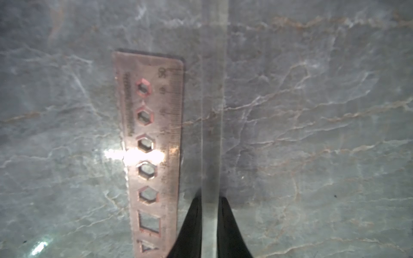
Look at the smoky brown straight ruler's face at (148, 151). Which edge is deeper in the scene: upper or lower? lower
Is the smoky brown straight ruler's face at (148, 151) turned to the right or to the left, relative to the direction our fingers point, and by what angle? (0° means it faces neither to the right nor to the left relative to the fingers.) 4 degrees right
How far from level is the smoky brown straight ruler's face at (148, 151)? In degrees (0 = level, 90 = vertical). 1 degree
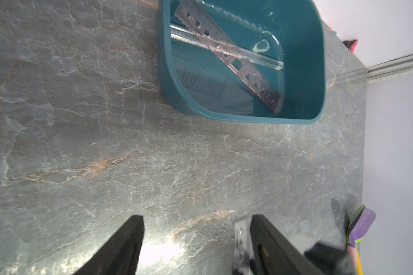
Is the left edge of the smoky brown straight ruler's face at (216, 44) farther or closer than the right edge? closer
